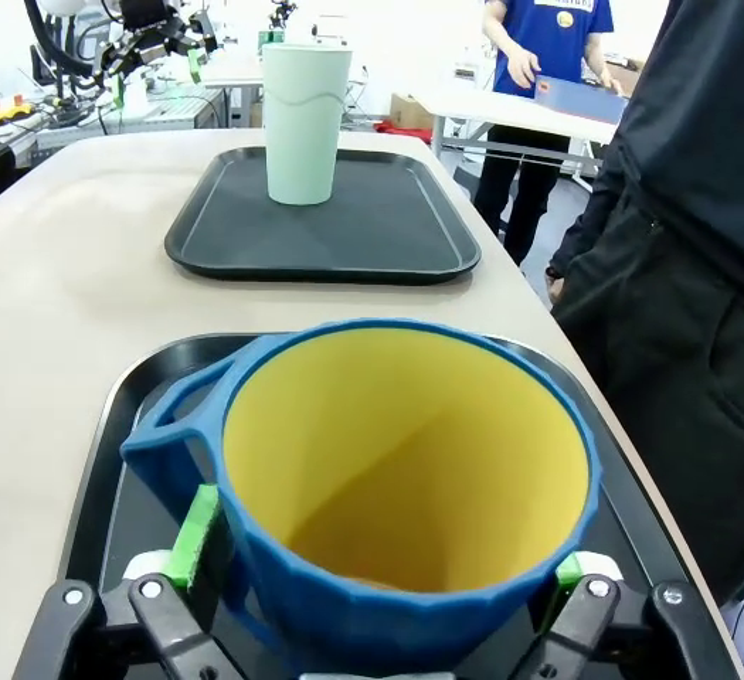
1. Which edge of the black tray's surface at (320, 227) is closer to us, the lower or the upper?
Lower
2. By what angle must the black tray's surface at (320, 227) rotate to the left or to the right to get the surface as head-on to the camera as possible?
Turn it left by 5 degrees
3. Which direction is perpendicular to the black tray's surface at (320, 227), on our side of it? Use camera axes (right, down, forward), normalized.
x=0.08, y=-0.81, z=-0.59
